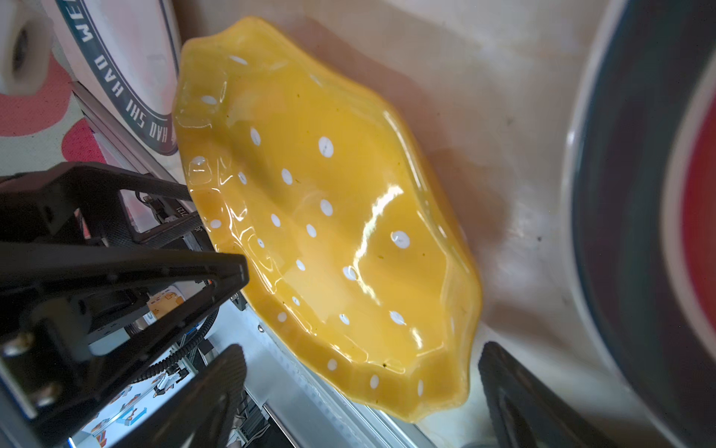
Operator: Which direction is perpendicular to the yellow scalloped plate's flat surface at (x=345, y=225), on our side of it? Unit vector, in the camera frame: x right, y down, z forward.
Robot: x=-0.58, y=0.46, z=-0.67
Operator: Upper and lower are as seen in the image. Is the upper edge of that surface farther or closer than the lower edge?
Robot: closer
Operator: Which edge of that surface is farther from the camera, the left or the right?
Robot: left
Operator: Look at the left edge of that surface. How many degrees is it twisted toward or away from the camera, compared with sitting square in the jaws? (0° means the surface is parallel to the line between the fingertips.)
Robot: away by 36°
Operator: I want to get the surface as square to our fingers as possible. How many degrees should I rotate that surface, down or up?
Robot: turn it up by 6°
